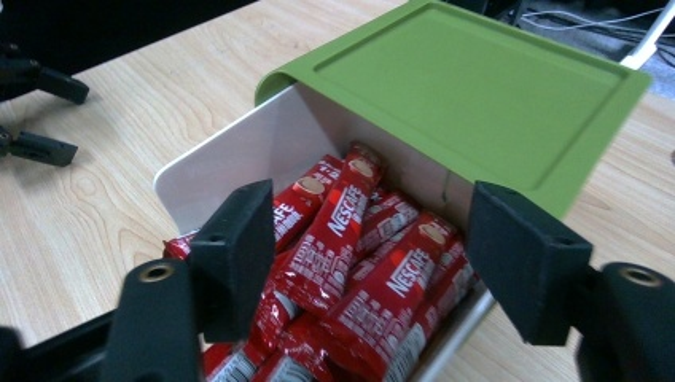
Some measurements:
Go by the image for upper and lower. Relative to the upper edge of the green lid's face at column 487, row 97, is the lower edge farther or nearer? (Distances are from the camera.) Nearer.
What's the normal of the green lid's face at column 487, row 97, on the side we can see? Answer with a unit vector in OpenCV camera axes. (-0.03, -0.64, -0.77)
